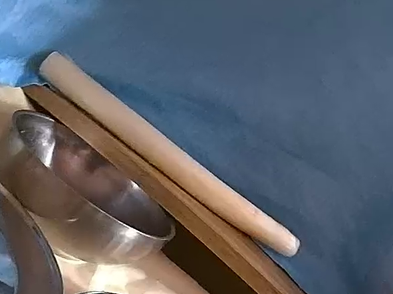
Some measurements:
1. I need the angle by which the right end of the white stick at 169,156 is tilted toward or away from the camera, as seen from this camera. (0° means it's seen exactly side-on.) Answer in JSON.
{"direction": "away", "degrees": 9}
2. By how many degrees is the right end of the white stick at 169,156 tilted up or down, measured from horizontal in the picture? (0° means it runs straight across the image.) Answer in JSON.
{"direction": "down", "degrees": 38}
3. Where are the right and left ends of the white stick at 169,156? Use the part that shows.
291,258 and 41,63
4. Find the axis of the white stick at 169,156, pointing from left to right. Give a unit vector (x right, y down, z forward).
[0.76, 0.62, 0.17]
